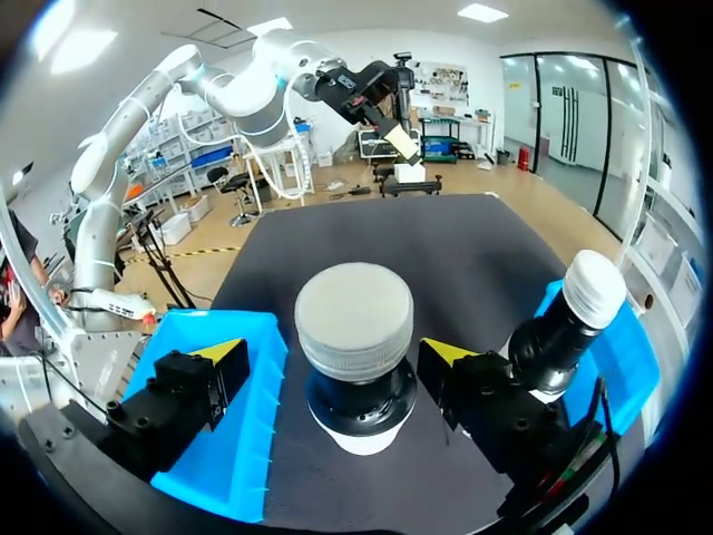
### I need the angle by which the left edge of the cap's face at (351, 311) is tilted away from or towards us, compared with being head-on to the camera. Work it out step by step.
Normal (right, down, forward): [-0.11, -0.69, -0.72]
Result: 8 degrees away from us

